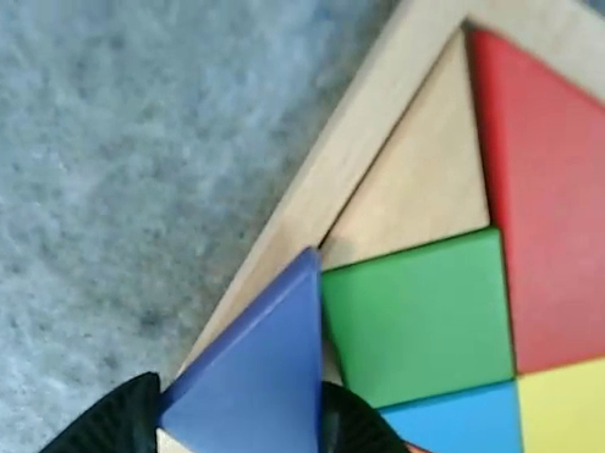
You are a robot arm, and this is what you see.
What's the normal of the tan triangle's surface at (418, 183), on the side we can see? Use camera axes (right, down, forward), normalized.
x=0.06, y=0.32, z=-0.95
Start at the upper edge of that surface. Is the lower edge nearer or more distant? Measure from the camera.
more distant
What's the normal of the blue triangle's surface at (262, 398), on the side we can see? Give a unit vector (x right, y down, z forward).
x=0.06, y=0.27, z=-0.96
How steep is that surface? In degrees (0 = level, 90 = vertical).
5 degrees
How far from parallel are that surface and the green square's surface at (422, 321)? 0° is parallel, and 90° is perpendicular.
4 degrees
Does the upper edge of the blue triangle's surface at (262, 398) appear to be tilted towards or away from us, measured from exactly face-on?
towards us
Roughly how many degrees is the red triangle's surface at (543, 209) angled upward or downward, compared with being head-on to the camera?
21 degrees downward
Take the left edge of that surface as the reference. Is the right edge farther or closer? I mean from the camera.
farther
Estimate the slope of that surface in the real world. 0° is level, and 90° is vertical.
1 degree
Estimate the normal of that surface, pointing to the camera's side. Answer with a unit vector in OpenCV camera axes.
x=0.12, y=0.33, z=-0.94
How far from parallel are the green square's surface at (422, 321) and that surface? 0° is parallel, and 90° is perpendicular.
1 degree
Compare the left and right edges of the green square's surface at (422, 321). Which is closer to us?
the left edge
